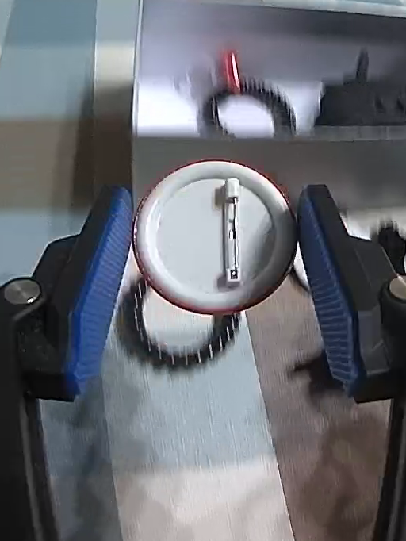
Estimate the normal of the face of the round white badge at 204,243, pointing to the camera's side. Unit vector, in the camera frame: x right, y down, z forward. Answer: x=0.02, y=-0.21, z=-0.98
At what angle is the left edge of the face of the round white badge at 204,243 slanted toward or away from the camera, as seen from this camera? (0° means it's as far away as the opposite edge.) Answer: Toward by 1 degree
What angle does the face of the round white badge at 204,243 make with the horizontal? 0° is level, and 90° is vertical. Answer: 13 degrees
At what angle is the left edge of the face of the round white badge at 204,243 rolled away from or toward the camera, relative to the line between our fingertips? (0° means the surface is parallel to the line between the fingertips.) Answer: Toward by 2 degrees
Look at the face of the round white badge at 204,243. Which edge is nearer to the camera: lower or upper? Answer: Lower
